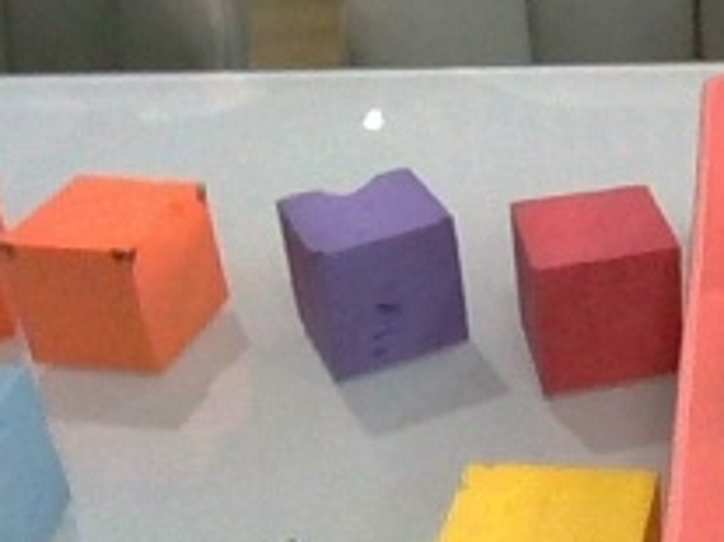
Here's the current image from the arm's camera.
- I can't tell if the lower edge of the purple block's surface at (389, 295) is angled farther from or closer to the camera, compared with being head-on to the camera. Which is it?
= farther from the camera
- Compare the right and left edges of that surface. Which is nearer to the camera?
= the left edge
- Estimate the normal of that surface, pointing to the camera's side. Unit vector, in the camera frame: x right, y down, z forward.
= x=0.31, y=0.45, z=-0.84
